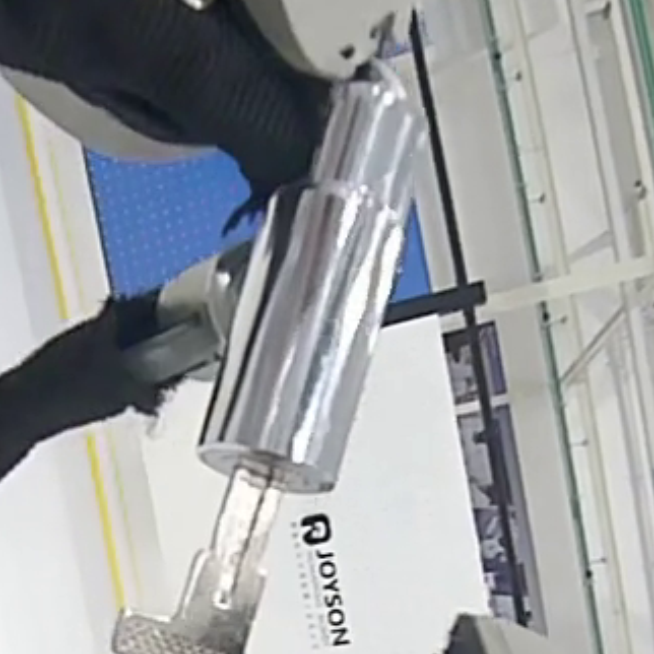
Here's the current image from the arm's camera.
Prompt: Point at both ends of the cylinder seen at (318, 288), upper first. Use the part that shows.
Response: (385, 65) and (260, 482)

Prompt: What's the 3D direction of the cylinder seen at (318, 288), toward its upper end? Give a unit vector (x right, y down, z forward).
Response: (0.26, -0.89, 0.38)

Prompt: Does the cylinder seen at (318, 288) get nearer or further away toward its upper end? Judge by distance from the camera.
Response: Further away.

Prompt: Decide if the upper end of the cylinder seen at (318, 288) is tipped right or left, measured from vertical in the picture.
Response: Right.

